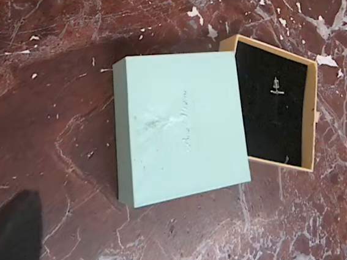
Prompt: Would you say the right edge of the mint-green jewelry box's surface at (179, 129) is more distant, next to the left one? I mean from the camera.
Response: Yes.

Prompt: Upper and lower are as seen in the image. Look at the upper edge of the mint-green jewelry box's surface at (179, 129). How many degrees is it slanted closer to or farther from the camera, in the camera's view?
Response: Farther by 2 degrees.

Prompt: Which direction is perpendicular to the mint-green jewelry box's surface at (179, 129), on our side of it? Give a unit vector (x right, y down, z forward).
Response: x=0.39, y=-0.03, z=-0.92

